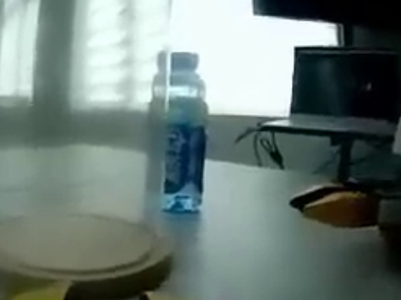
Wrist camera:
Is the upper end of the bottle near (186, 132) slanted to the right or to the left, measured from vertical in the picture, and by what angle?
Right by 1°

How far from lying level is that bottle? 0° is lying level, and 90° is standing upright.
86°

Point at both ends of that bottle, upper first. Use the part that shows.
(186, 52) and (182, 213)

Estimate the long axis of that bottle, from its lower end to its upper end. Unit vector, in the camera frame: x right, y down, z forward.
[0.03, -1.00, -0.03]

